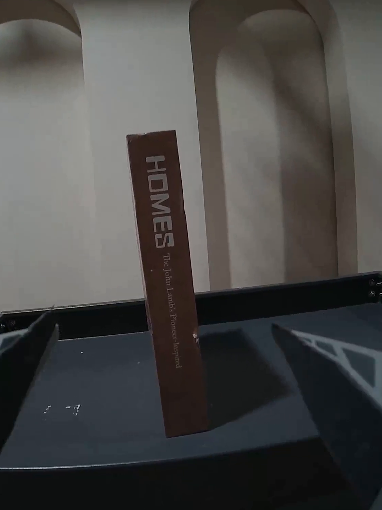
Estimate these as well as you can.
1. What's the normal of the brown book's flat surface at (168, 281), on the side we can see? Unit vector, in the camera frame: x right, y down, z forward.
x=0.18, y=0.16, z=-0.97
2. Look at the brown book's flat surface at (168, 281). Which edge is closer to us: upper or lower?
Upper.
